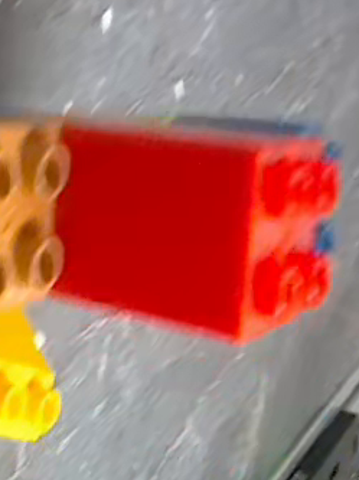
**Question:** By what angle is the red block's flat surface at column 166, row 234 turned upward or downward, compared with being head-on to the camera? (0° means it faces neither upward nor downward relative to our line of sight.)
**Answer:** 5 degrees down.

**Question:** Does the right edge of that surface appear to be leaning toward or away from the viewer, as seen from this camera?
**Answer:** Toward.

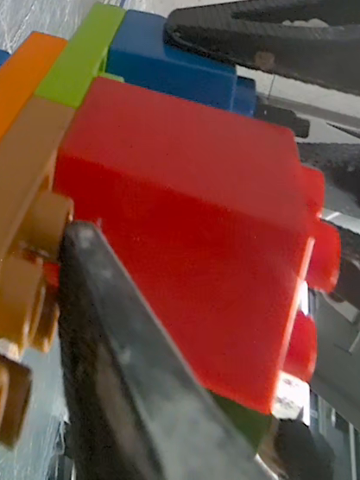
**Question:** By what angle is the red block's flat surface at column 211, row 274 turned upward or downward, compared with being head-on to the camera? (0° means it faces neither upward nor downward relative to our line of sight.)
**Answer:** 28 degrees down.

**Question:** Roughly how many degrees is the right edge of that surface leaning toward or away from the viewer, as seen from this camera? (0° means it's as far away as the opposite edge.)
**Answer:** 5 degrees away.

